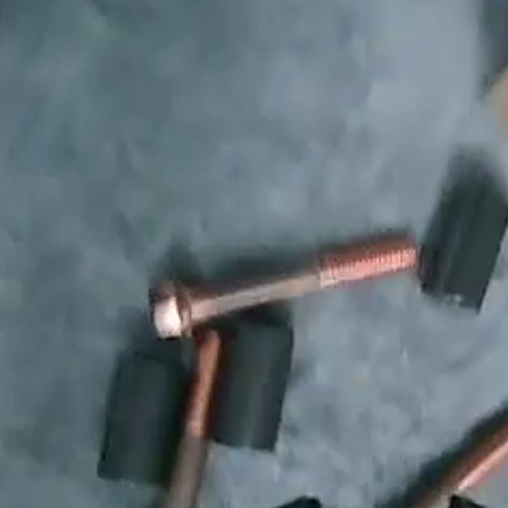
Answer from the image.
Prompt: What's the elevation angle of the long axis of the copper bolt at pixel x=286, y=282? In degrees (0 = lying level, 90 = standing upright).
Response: 7 deg

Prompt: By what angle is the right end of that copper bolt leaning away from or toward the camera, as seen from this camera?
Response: Away by 6 deg

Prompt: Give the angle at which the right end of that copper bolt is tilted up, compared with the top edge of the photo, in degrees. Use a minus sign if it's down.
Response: 15

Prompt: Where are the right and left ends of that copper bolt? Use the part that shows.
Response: x=417, y=248 and x=152, y=318

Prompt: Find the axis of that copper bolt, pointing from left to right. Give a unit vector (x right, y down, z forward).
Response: [0.96, -0.26, 0.08]

